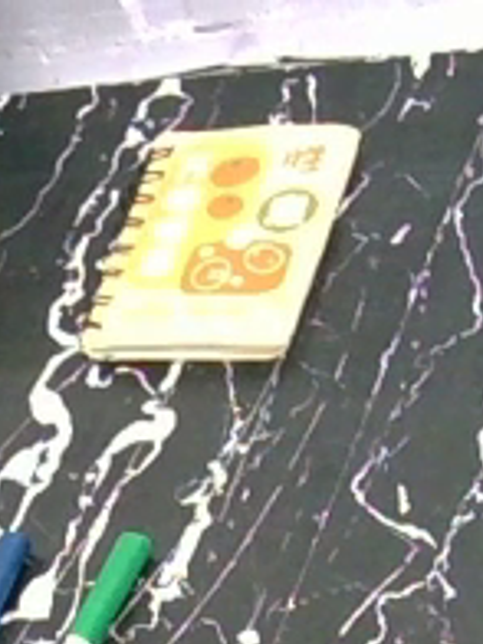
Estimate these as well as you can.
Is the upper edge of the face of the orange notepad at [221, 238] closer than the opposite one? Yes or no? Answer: No.
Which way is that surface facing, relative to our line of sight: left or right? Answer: Left.
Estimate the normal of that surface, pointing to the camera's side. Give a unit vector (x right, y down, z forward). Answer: [-0.24, -0.67, -0.70]
